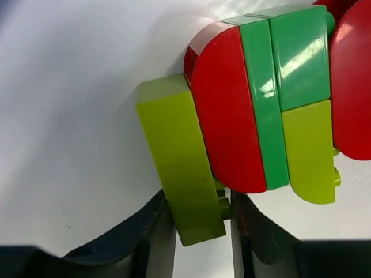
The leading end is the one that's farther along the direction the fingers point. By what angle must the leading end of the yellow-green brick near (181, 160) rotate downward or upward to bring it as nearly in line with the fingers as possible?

turn it 68° down

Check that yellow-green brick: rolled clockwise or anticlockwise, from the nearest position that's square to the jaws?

anticlockwise

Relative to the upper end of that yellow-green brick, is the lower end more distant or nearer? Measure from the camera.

more distant

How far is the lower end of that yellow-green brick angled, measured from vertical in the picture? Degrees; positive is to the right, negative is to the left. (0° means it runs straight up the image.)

17

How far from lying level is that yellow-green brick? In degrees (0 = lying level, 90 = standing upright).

0°

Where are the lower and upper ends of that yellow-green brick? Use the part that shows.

(207, 240) and (156, 79)

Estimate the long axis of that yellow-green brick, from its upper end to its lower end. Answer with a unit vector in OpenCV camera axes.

(0.26, 0.88, 0.39)

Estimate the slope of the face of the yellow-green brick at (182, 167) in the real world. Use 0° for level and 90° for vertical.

1°

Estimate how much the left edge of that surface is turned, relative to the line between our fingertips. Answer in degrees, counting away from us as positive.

-9

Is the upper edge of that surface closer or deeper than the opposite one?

closer

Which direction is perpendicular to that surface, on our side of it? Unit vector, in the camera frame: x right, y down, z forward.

(0.07, 0.38, -0.92)

